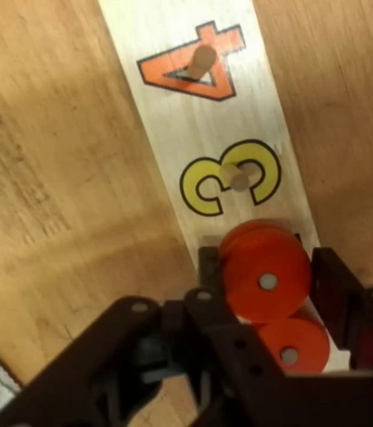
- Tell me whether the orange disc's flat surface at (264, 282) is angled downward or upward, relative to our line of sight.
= down
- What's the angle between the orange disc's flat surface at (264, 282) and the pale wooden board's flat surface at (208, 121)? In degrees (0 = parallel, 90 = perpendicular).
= 6 deg
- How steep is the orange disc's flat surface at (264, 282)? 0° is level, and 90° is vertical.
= 6 deg
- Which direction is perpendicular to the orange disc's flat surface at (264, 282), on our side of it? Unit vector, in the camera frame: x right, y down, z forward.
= (0.00, 0.15, -0.99)
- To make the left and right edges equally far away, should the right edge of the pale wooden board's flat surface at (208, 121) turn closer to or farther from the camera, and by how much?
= turn it closer to the camera by 4 deg
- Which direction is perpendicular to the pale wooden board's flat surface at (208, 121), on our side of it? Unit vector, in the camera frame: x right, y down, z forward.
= (0.03, 0.24, -0.97)
